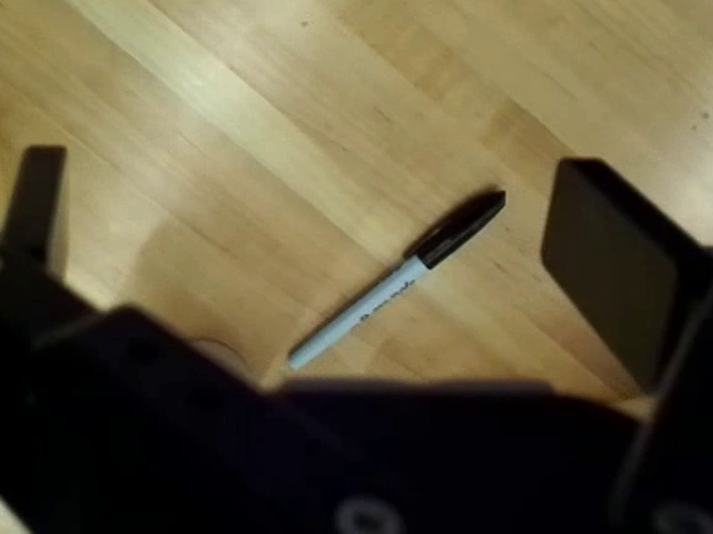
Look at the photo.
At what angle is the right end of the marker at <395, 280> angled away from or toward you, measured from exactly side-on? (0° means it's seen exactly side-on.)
8 degrees toward
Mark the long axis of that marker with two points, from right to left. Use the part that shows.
<502, 190> and <290, 369>
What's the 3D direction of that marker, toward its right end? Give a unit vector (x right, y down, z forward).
x=0.74, y=-0.65, z=-0.16
